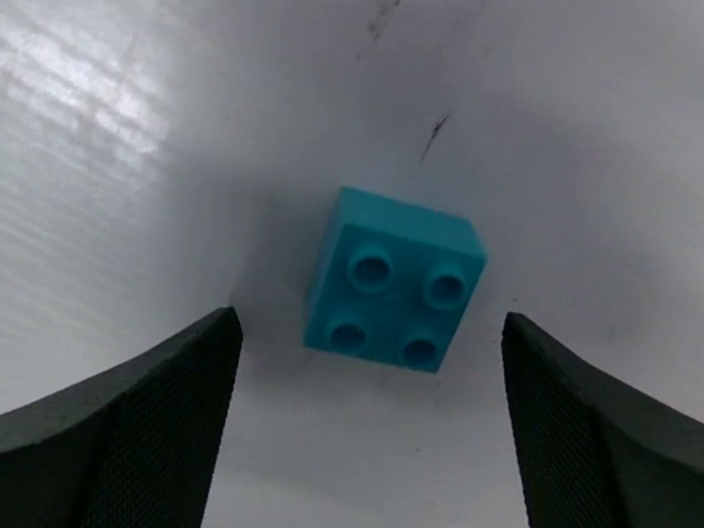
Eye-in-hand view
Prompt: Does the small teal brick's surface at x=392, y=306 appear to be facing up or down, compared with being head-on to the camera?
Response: down

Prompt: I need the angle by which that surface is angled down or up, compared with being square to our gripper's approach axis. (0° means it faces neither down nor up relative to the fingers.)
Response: up by 25 degrees

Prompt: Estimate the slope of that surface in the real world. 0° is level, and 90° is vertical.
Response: 2 degrees

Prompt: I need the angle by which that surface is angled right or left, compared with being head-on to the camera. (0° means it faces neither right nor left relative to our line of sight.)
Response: right by 3 degrees

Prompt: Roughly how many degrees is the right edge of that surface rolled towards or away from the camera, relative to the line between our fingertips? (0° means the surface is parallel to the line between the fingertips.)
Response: away from the camera by 4 degrees

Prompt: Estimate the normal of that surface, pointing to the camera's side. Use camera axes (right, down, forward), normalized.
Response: (-0.01, 0.46, -0.89)

